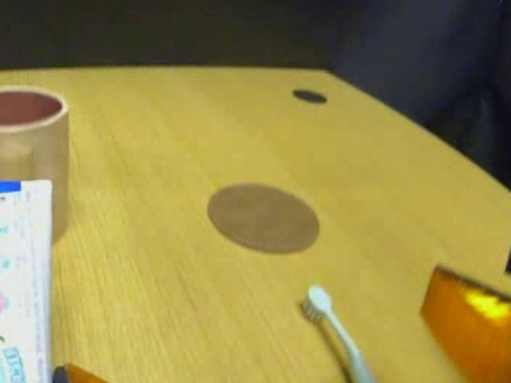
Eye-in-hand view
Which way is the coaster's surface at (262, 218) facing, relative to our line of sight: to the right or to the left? Right.
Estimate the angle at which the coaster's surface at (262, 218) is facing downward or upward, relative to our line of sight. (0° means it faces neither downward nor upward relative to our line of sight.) 54 degrees up.
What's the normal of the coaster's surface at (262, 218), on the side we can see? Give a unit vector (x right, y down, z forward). (0.25, -0.82, -0.52)
